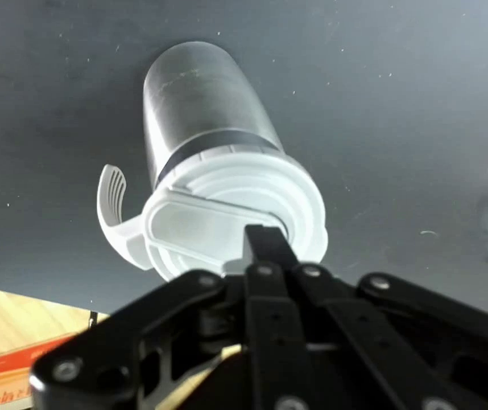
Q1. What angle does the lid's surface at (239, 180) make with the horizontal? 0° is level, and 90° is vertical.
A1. 3°

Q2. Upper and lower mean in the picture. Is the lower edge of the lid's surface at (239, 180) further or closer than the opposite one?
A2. Further

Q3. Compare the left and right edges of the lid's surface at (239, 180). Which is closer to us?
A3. Left

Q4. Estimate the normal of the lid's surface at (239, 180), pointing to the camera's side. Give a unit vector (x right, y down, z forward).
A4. (0.16, 0.50, -0.85)

